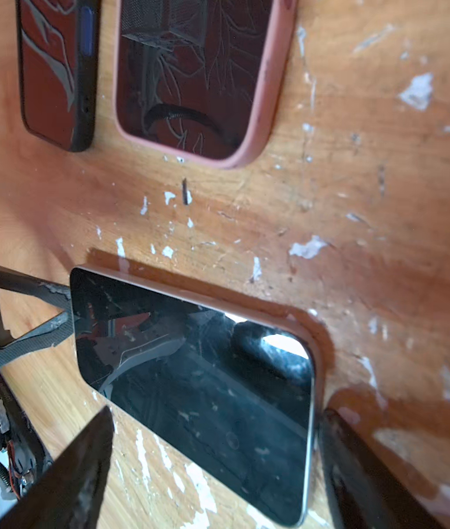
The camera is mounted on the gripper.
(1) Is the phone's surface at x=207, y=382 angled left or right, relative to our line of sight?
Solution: left
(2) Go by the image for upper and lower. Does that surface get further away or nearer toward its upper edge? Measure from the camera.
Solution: nearer
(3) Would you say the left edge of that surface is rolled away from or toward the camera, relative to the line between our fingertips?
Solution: away from the camera
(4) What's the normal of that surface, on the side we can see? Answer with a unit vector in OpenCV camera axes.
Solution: [-0.58, 0.17, -0.80]
